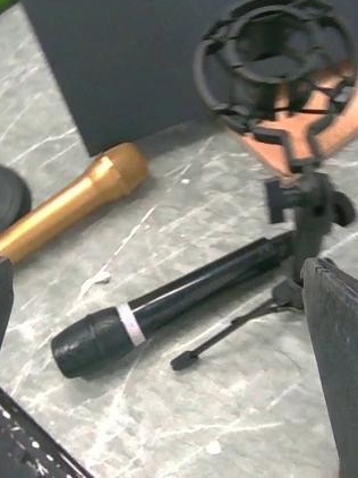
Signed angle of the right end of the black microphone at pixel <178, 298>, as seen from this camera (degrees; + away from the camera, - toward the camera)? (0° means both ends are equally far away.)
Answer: 4
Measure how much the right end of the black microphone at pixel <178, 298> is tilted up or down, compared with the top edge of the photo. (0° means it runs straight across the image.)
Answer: 27° up
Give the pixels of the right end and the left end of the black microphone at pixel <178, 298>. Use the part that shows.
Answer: <295, 237> and <55, 362>
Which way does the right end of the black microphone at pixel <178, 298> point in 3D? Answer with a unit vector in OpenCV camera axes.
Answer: [0.89, -0.44, 0.12]
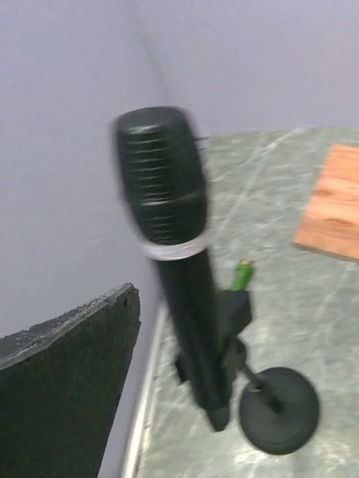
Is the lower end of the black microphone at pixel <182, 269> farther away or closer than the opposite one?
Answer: farther away
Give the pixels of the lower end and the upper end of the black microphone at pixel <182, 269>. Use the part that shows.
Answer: <219, 430> and <147, 108>
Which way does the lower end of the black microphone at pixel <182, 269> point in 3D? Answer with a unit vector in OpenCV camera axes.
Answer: [0.17, 0.84, 0.52]
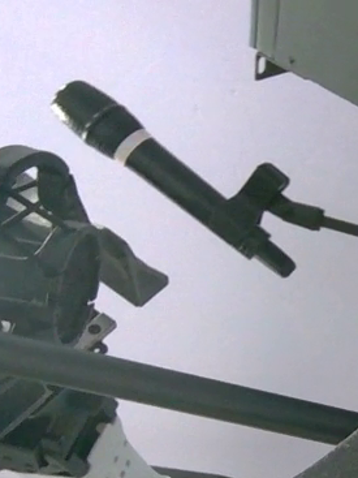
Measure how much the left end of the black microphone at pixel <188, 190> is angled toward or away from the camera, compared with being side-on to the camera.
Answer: 12° away from the camera
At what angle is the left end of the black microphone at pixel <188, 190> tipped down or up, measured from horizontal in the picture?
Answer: 38° up
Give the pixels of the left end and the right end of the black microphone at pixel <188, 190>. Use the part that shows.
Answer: <60, 90> and <293, 271>
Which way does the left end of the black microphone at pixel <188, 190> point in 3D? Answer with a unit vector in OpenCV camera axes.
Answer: [-0.76, -0.63, 0.17]
